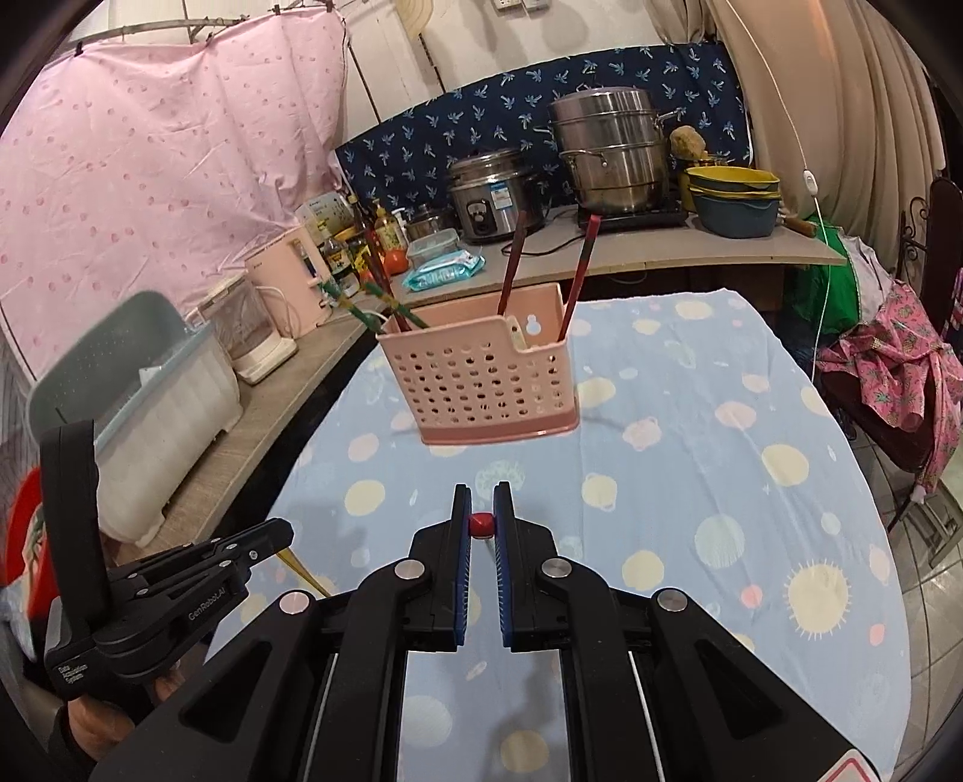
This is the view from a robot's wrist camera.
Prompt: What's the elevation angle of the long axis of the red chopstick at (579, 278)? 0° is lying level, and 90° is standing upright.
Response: 62 deg

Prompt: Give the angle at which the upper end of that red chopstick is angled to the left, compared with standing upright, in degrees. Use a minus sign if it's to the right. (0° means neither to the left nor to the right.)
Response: -21

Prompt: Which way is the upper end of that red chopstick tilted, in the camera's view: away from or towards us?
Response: towards

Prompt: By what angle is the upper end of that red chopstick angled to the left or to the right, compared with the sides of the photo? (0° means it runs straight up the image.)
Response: right by 16 deg

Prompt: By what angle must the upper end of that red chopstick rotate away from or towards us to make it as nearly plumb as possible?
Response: turn it away from us by 20 deg

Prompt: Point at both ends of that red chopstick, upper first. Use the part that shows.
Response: (596, 214) and (560, 341)

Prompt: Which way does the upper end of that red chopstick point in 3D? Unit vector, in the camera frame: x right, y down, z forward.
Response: x=0.03, y=-0.52, z=-0.85

